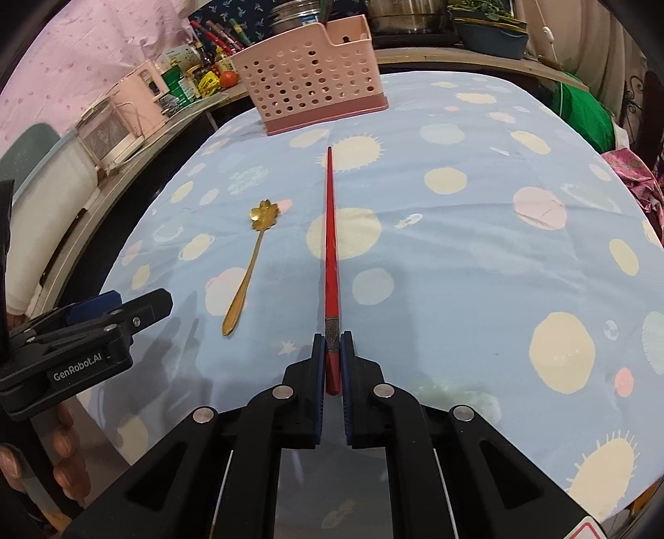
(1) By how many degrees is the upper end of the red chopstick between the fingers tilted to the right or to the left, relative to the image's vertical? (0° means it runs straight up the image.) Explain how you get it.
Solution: Ends: upper column 328, row 146; lower column 334, row 395
Result: 1° left
